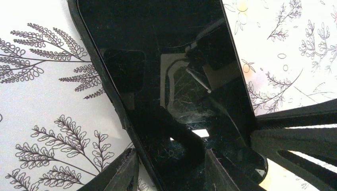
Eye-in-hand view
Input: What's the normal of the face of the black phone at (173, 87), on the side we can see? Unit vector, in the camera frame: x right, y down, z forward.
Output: (0.37, 0.11, -0.92)
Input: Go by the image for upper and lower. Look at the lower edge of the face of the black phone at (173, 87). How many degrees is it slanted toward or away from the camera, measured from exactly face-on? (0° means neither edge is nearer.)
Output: 4° away.
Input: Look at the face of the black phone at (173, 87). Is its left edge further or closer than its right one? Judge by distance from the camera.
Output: Closer.
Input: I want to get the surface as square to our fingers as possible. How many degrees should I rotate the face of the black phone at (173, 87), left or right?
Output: Turn it 24° left.
